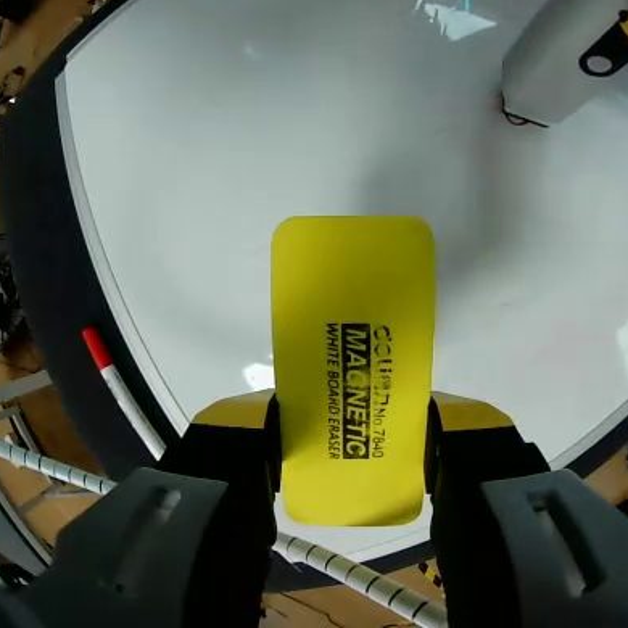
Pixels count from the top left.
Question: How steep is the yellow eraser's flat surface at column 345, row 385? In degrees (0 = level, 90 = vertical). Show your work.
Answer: Normal (right, down, forward): (-0.08, 0.07, -0.99)
Up: (-0.17, 0.18, -0.97)
Result: 8°

